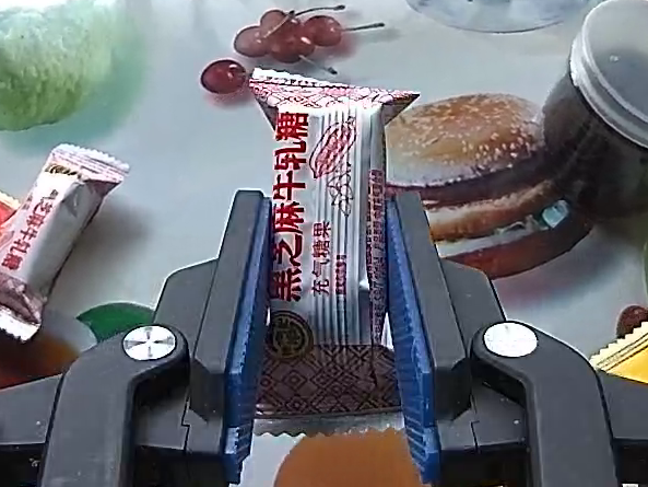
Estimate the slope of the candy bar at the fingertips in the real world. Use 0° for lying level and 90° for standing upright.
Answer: 12°.
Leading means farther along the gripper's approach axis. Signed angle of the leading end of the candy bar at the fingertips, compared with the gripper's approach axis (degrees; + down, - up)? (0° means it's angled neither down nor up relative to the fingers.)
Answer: -44
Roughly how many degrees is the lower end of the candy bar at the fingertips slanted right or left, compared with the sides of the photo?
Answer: 1° left.
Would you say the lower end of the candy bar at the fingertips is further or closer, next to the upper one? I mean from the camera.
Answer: Closer.
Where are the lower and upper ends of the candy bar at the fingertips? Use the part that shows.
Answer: (328, 431) and (334, 70)
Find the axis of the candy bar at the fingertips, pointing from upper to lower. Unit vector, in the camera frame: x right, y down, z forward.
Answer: (-0.02, 0.97, -0.24)
